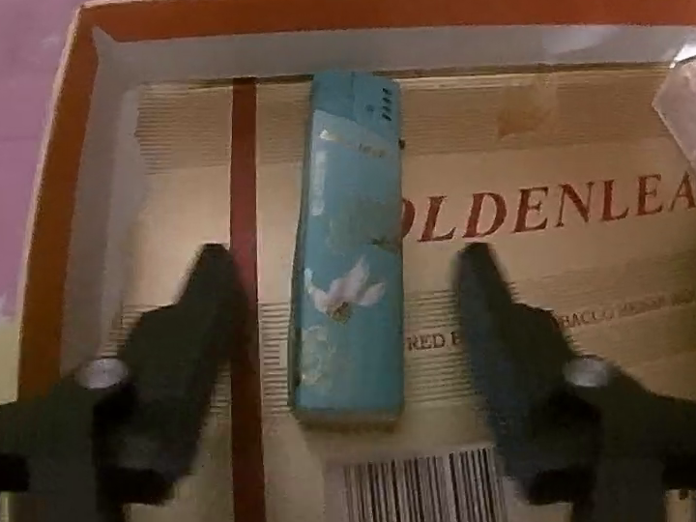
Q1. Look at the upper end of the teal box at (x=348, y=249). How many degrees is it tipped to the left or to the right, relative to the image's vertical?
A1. right by 2 deg

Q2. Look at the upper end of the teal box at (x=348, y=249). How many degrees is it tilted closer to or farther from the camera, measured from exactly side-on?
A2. farther by 25 deg

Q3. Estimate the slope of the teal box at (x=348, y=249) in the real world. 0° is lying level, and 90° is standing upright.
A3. 1 deg

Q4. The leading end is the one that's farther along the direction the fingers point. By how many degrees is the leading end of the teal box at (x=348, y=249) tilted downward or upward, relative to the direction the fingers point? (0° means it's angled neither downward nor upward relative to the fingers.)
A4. up by 38 deg

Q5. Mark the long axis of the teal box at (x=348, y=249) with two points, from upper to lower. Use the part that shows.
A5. (x=356, y=71) and (x=340, y=426)

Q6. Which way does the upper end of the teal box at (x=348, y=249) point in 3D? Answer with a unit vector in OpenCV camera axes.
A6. x=0.04, y=-0.93, z=0.37

